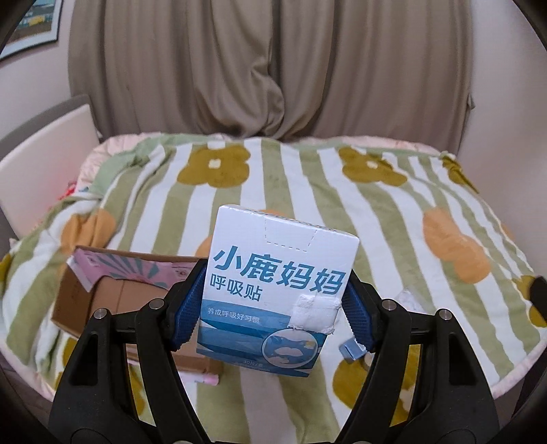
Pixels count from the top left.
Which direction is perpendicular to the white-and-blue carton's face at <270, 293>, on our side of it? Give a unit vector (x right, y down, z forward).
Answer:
x=-0.05, y=0.04, z=-1.00
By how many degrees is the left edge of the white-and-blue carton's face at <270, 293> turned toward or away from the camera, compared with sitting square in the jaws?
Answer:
4 degrees away
